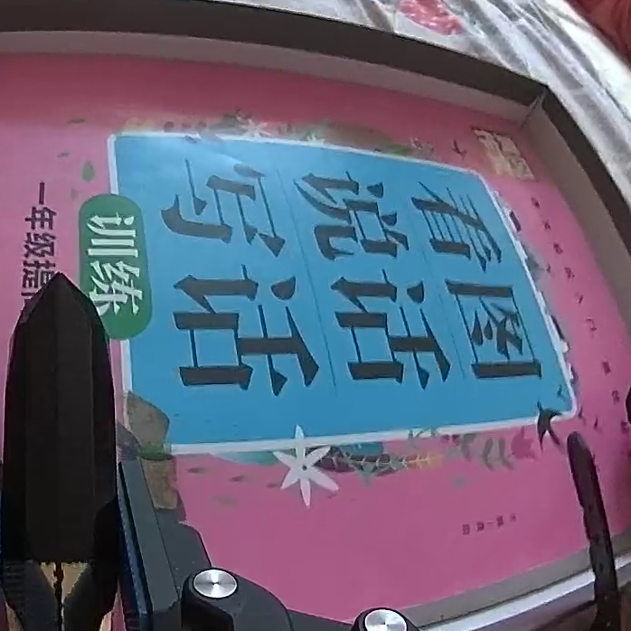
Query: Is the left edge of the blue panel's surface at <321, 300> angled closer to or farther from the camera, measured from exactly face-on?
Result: Closer to the camera.
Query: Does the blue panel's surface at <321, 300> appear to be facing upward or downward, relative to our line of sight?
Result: Upward.
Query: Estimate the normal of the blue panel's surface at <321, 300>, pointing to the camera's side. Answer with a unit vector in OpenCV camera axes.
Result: (0.38, -0.50, -0.77)
